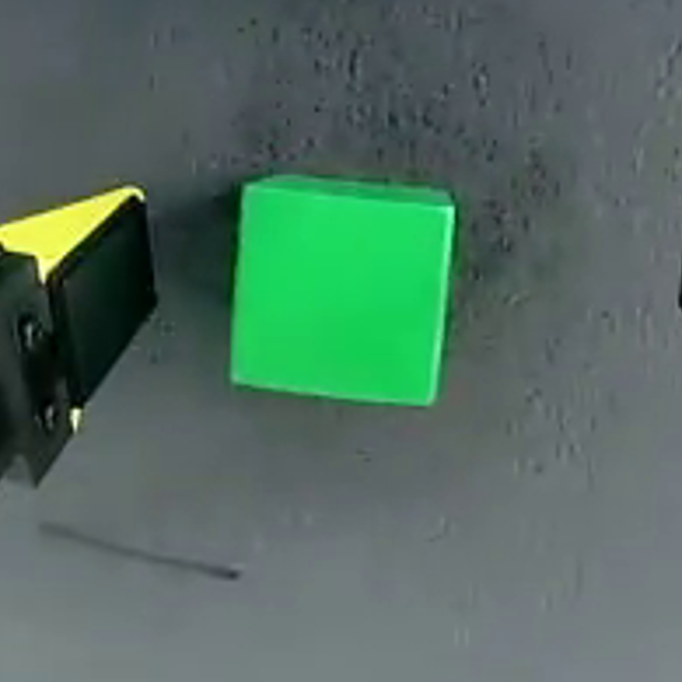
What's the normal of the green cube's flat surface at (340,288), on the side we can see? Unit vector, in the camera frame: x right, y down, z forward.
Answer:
x=-0.06, y=0.29, z=-0.96
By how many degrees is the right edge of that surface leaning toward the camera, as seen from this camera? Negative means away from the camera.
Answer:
3
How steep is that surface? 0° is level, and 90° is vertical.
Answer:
3 degrees
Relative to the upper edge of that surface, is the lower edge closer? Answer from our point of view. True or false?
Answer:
false
